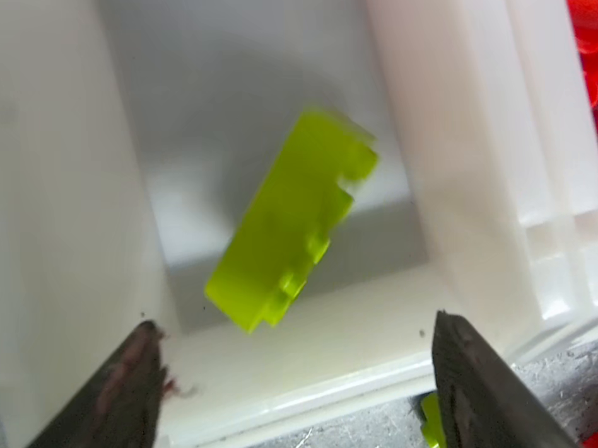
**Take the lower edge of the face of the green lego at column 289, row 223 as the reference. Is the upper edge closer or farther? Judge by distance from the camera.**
Closer

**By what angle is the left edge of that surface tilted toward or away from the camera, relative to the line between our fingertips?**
Away from the camera by 2°

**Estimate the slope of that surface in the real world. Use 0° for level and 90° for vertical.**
3°

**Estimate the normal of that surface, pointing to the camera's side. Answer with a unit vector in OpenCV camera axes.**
x=-0.03, y=0.28, z=-0.96

